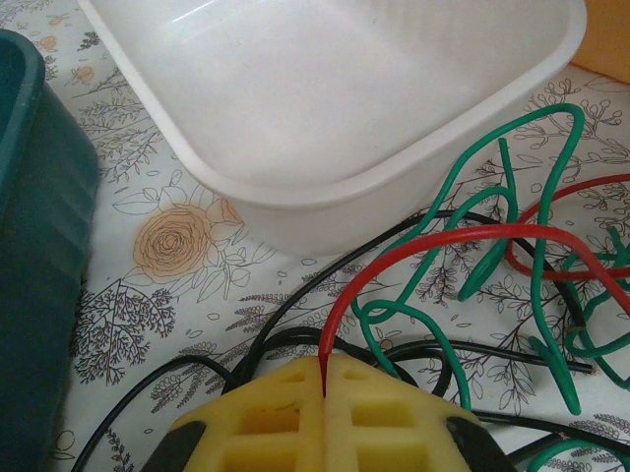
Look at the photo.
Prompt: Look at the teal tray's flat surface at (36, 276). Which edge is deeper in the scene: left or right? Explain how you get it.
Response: Normal (right, down, forward): [0.99, -0.09, 0.13]
Result: The right edge.

